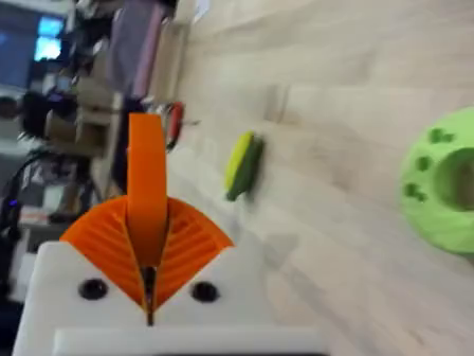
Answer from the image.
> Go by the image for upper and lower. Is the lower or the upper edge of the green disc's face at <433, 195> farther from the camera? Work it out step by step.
Normal (right, down, forward): x=-0.87, y=-0.16, z=-0.46
Result: the upper edge
